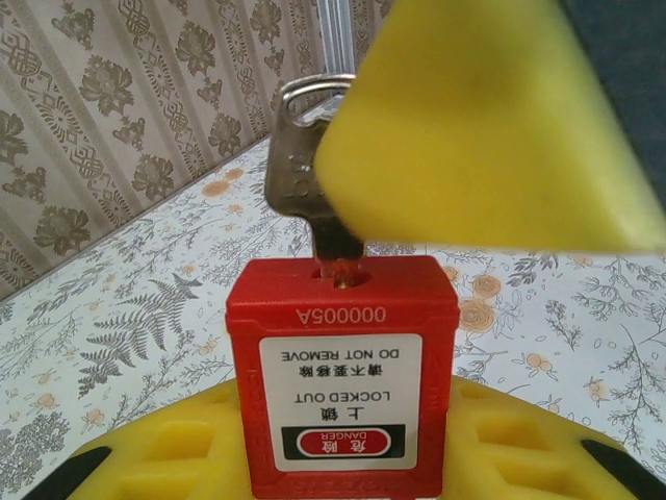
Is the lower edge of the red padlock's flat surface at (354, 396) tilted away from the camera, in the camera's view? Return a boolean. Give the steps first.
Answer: Normal (right, down, forward): x=-0.02, y=0.32, z=-0.95
Result: True
